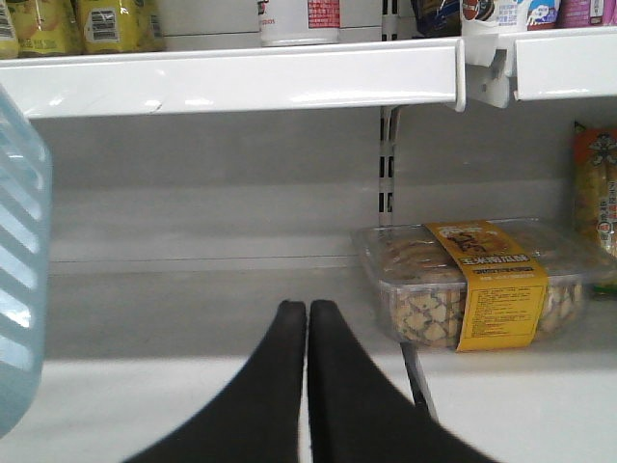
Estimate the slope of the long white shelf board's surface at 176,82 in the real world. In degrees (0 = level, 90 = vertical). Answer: 77 degrees
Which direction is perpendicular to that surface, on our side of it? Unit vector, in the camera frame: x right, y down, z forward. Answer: x=-0.05, y=0.16, z=-0.99
